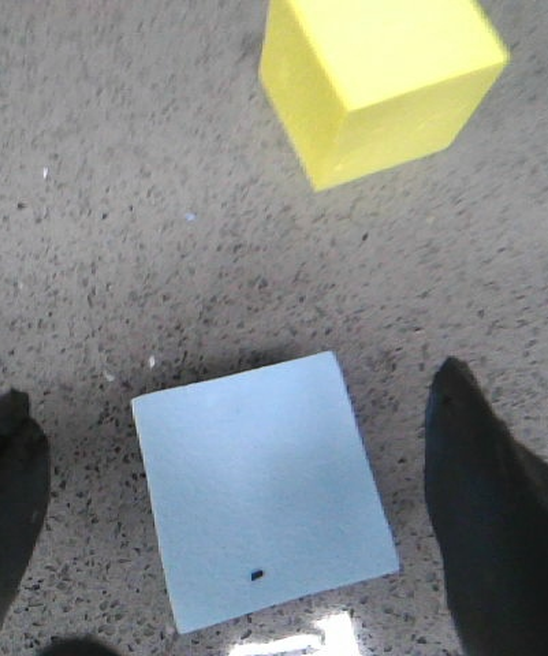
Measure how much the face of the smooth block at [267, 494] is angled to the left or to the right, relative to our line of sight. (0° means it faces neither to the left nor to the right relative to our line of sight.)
to the right by 6°

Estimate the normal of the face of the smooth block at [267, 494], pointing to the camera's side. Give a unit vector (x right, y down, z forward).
x=0.12, y=-0.28, z=-0.95

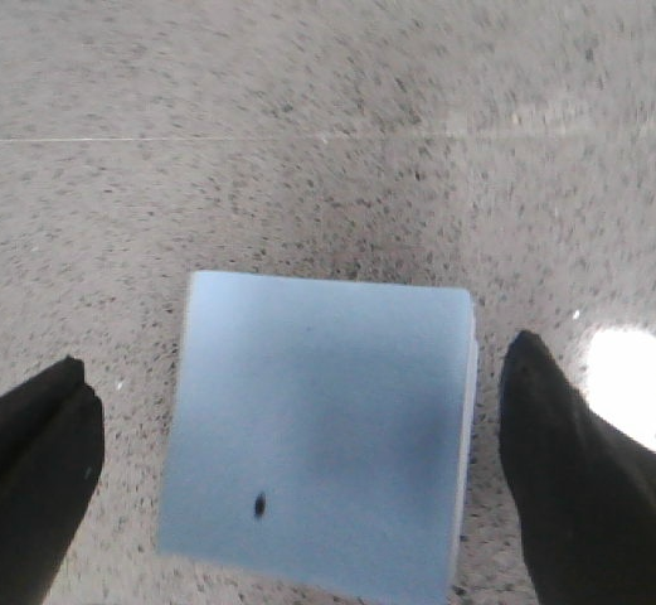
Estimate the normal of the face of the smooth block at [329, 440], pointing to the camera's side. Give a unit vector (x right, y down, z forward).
x=-0.23, y=-0.11, z=-0.97

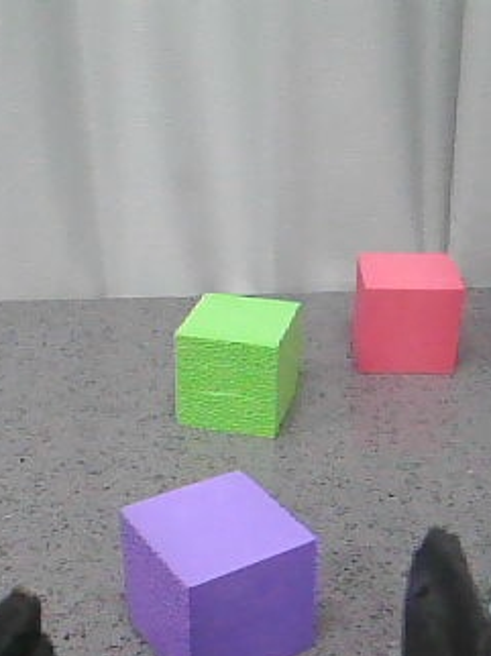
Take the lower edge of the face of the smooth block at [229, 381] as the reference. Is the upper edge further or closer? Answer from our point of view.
closer

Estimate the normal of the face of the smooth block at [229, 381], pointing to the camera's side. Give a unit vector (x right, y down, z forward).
x=-0.26, y=0.43, z=-0.86

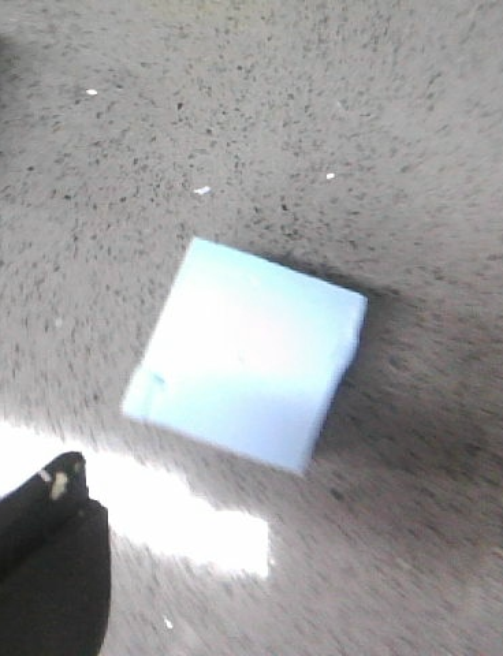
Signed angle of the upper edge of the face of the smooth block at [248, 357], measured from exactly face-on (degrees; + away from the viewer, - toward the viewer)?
2

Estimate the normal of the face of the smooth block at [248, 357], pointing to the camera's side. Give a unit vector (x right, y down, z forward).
x=-0.06, y=-0.08, z=-0.99

